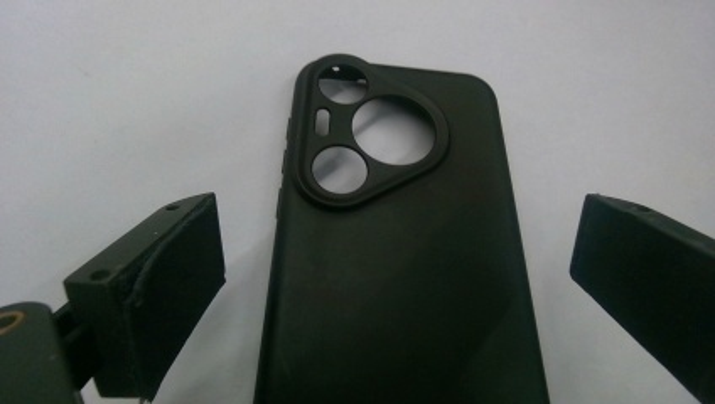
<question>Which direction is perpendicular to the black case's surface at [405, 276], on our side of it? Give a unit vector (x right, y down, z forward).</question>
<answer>(0.13, -0.41, -0.90)</answer>
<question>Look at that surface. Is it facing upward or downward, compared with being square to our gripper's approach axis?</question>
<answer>Upward.</answer>
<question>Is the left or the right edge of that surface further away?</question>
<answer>The right edge.</answer>
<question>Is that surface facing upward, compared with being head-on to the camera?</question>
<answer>Yes.</answer>
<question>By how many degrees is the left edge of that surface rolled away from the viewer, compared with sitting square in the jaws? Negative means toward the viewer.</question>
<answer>-8</answer>
